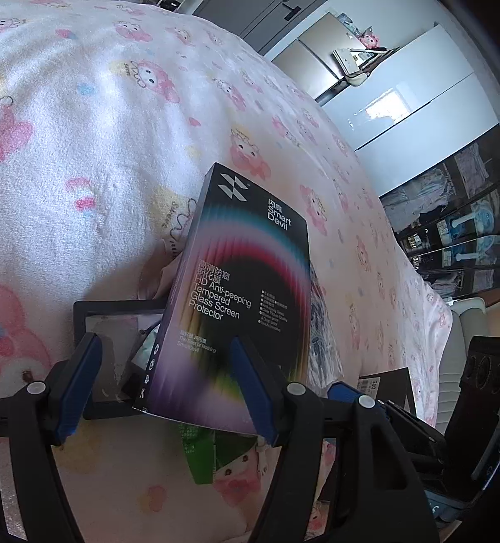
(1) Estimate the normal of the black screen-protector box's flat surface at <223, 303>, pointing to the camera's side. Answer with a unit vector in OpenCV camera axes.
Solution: x=0.60, y=-0.35, z=-0.71
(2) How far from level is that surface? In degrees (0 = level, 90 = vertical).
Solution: 13 deg
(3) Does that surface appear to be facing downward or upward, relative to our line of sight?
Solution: Up
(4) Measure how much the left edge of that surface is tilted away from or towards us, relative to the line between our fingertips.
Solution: Towards by 19 deg
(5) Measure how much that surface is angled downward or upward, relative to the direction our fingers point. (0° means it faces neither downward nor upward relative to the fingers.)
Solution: Up by 37 deg
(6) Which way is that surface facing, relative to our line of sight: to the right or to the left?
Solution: Right
